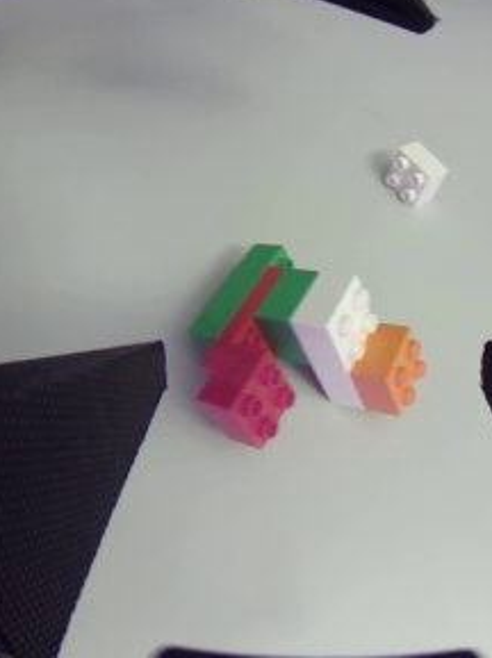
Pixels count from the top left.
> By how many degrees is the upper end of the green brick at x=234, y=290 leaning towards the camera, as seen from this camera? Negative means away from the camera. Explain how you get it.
Ends: upper x=273, y=240; lower x=196, y=340
Axis, lower to upper (right, down, forward): (0.53, -0.75, 0.40)
Result: -27
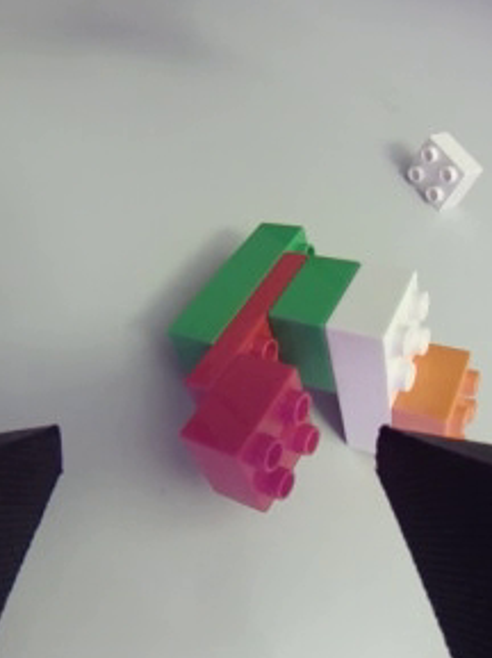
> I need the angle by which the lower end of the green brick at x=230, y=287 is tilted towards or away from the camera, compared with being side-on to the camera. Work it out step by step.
Ends: lower x=171, y=357; upper x=289, y=217
Axis, upper to lower (right, down, forward): (-0.54, 0.70, -0.47)
Result: towards by 31 deg
